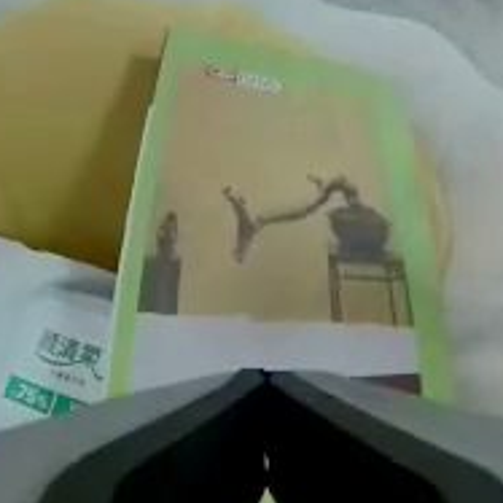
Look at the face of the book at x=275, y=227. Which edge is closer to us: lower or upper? the lower edge
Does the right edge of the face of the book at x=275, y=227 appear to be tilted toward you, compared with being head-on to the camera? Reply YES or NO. NO
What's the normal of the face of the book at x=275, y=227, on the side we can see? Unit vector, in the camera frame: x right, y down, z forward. x=0.26, y=-0.33, z=-0.91
